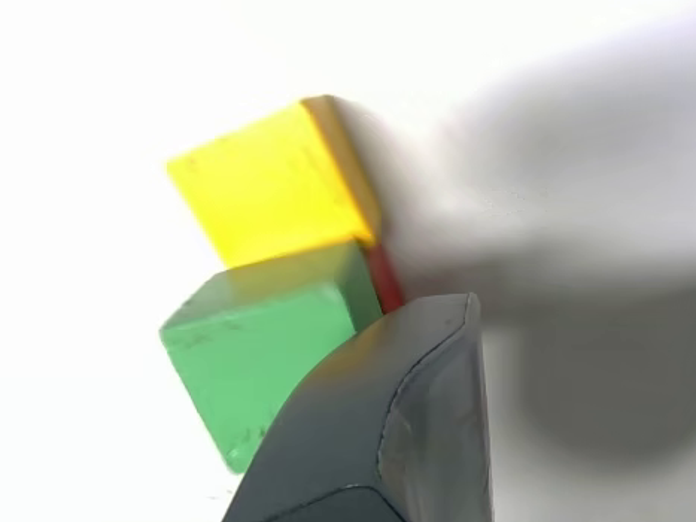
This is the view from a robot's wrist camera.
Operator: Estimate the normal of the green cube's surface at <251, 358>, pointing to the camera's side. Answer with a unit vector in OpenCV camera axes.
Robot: (-0.17, 0.28, -0.95)
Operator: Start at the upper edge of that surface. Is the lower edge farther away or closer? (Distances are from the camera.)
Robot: Farther away
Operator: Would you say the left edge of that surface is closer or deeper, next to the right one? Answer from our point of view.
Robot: Deeper
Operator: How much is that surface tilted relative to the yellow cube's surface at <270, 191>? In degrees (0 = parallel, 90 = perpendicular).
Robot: 5°
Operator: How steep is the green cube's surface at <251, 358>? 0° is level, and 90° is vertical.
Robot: 4°
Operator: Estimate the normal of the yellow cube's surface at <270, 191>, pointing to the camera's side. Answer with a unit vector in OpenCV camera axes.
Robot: (-0.11, 0.33, -0.94)
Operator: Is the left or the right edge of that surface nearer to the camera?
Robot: The right edge
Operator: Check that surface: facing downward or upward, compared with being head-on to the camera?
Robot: Downward
